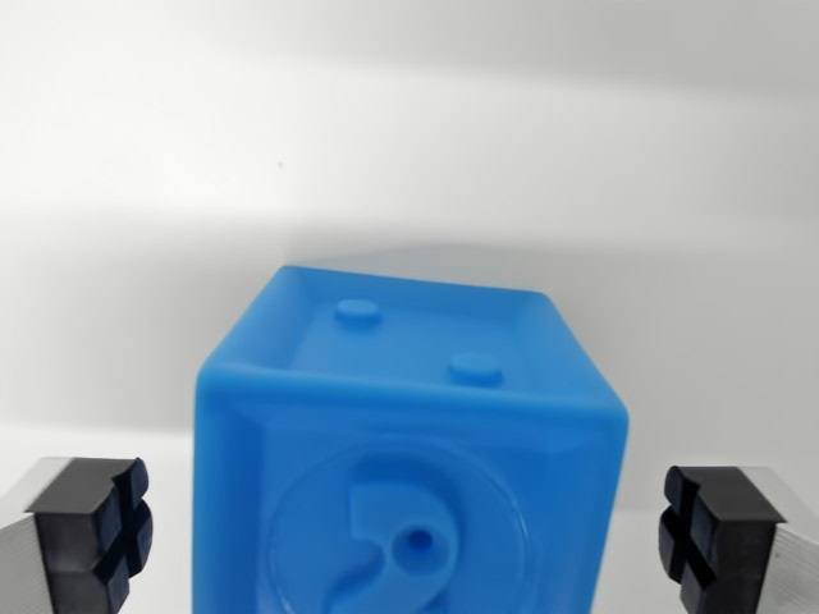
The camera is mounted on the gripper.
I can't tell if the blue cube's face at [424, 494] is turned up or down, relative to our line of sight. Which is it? Down.
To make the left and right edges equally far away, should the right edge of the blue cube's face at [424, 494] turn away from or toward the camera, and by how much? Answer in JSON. {"turn": "toward", "degrees": 2}
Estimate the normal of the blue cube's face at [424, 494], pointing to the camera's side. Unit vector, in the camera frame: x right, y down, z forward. (0.01, 0.30, -0.96)
